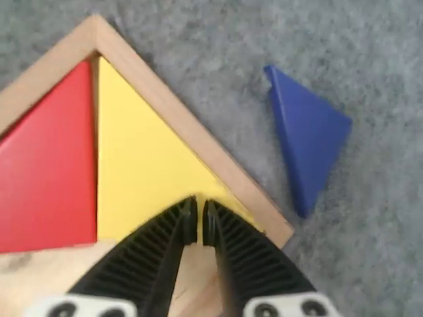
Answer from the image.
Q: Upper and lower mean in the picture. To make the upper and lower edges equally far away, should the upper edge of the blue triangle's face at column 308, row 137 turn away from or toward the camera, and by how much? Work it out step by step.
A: Normal (right, down, forward): [0.20, 0.10, -0.97]
Result: turn it away from the camera by 2 degrees
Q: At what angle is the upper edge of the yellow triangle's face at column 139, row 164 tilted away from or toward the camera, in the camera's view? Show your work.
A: Normal (right, down, forward): [0.18, 0.09, -0.98]
Result: toward by 6 degrees
